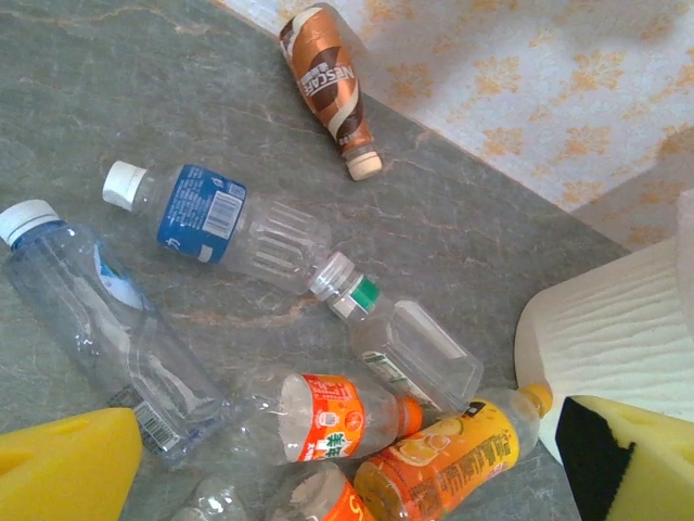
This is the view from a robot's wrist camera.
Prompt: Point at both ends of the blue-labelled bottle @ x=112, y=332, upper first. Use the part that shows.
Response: x=10, y=208 and x=203, y=442

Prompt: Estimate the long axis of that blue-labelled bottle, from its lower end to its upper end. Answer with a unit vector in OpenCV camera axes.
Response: x=-0.64, y=-0.77, z=-0.01

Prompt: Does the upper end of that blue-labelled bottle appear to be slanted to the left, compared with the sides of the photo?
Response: Yep.

